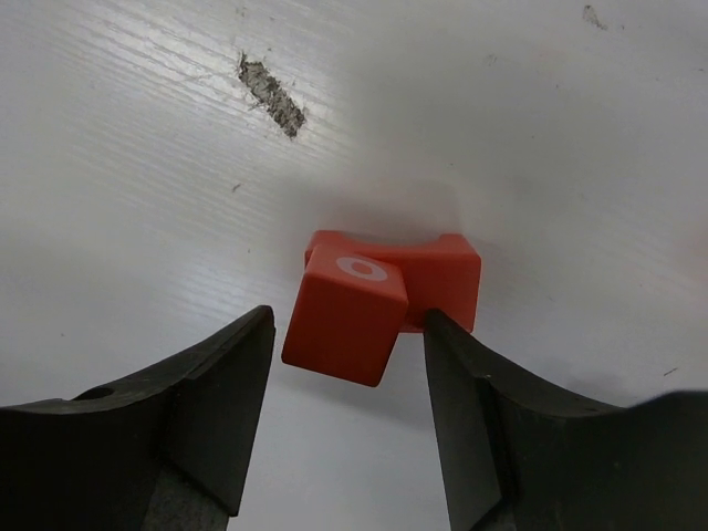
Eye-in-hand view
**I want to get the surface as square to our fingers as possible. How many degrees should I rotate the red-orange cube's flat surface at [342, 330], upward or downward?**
Turn it 33° downward.

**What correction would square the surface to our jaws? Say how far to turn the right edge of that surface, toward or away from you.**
Turn it 1° toward me.

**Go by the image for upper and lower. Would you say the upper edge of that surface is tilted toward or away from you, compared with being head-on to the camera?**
Toward me.

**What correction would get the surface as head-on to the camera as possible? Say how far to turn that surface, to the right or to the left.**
Turn it 2° to the right.

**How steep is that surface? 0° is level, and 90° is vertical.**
2°.

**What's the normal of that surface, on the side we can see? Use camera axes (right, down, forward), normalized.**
x=-0.02, y=0.30, z=-0.95

